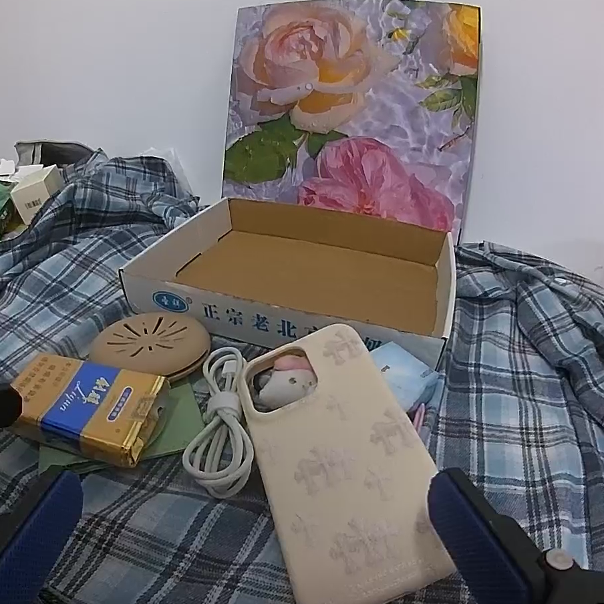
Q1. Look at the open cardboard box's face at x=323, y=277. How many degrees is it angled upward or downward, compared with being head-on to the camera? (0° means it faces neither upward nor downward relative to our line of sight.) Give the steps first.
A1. Normal (right, down, forward): [0.01, -0.83, -0.56]
Result: Up by 59 degrees.

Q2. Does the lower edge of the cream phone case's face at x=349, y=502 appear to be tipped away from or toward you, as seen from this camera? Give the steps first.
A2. Normal (right, down, forward): [-0.36, -0.62, -0.70]
Result: Toward.

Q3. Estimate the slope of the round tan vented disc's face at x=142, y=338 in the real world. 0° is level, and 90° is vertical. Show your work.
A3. Normal (right, down, forward): [-0.07, -0.84, -0.55]
Up: [-0.03, -0.79, -0.62]
Result: 6 degrees.

